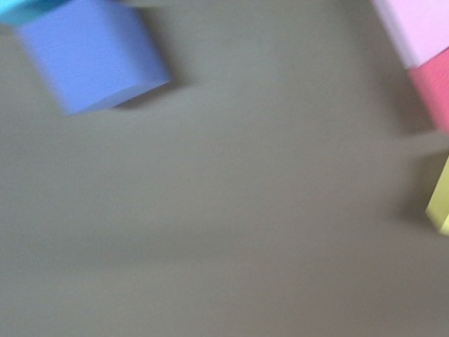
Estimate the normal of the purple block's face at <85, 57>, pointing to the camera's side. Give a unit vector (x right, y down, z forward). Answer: [-0.27, 0.19, -0.94]
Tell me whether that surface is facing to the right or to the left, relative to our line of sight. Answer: Left
